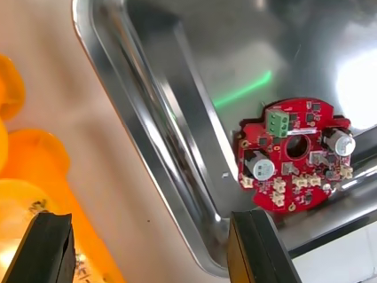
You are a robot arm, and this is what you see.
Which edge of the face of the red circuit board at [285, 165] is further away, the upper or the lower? Lower.
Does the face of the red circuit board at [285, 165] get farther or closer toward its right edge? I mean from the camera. Farther.
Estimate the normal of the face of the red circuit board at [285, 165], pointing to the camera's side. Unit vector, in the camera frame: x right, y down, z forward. x=0.23, y=0.37, z=-0.90
